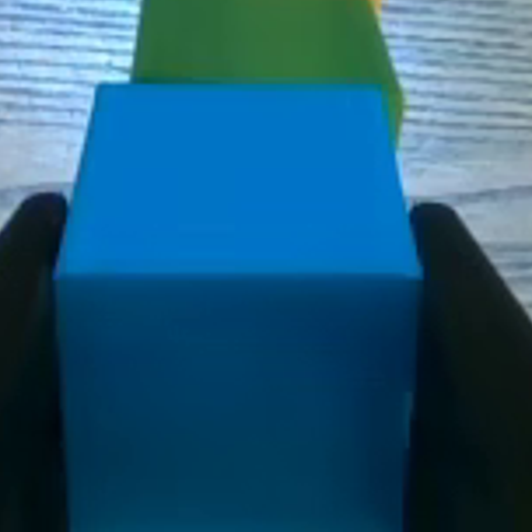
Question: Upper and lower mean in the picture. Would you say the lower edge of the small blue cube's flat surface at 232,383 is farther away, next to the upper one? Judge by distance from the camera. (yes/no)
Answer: yes

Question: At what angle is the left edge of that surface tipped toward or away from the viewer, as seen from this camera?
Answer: 2° toward

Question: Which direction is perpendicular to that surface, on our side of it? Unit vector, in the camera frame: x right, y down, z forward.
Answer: (0.05, 0.52, -0.85)

